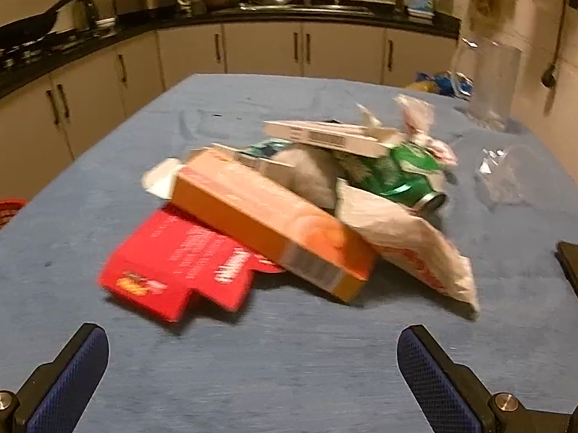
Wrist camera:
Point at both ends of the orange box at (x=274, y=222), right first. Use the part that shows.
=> (x=367, y=278) and (x=179, y=167)
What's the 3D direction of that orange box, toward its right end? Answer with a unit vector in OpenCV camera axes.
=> x=0.85, y=0.49, z=-0.20
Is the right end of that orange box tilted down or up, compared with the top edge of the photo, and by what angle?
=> Down by 31°
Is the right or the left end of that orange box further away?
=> The left end
